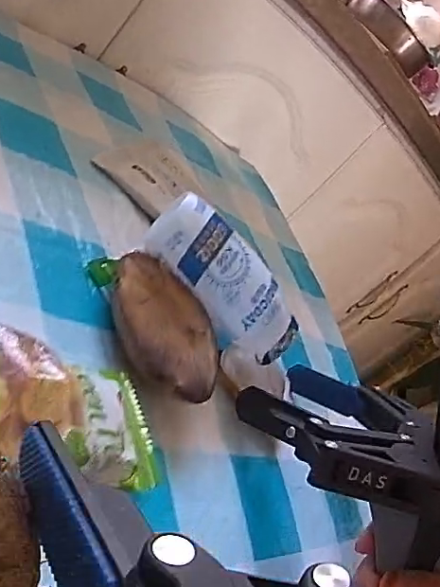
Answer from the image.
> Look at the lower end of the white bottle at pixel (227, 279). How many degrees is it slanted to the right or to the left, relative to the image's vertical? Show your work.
Ends: lower (279, 357); upper (171, 204)
Result: 36 deg right
